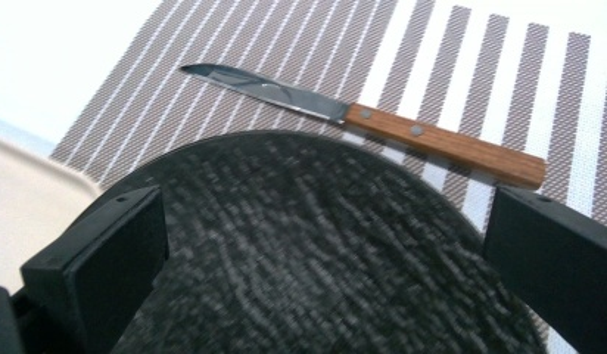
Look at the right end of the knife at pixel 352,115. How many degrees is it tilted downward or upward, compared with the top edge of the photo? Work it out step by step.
Ends: right 545,175; left 182,63
Result: Downward by 17 degrees.
